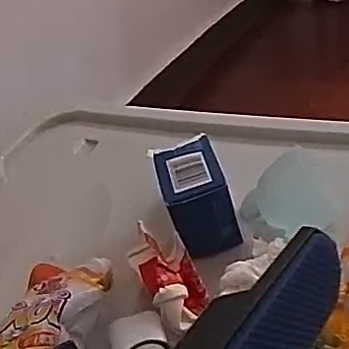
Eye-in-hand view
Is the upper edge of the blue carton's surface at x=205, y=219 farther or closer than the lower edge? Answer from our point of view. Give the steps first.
Normal (right, down, forward): [0.16, 0.49, -0.86]
Result: Closer
